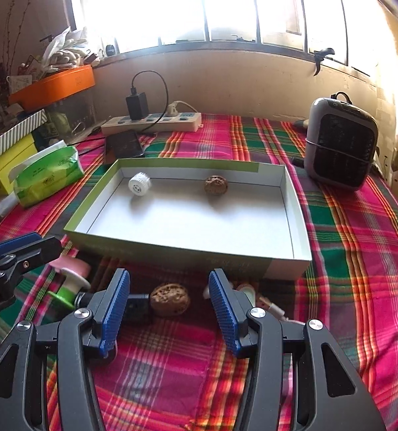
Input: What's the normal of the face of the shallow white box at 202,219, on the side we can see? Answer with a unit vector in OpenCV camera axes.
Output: [-0.03, -0.70, -0.72]
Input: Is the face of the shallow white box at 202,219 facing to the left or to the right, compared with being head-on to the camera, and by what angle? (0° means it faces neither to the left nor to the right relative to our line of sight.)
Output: left by 1°
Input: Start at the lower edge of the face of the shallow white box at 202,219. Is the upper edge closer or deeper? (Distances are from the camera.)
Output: deeper
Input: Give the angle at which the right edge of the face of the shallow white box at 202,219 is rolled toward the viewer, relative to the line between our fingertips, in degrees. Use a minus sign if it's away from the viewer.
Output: 8
